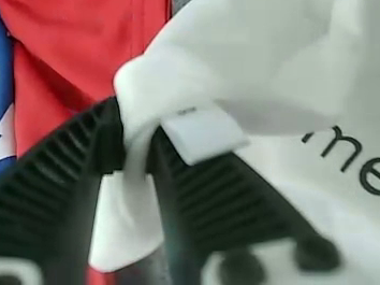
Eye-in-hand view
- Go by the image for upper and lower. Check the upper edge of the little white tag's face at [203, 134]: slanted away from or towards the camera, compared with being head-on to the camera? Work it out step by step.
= Normal (right, down, forward): x=0.03, y=-0.82, z=-0.57
Result: away
